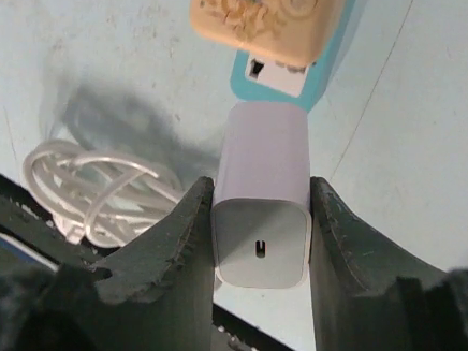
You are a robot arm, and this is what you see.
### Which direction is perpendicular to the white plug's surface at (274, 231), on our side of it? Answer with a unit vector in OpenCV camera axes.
[-0.08, 0.69, -0.72]

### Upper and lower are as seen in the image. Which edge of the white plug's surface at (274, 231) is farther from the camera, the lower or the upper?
The lower edge

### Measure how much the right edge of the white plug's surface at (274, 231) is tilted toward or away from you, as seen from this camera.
Toward me by 2 degrees

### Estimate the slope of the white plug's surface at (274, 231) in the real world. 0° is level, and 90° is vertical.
23 degrees

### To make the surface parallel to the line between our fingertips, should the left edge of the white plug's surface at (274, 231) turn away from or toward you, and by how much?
Turn it toward me by 2 degrees

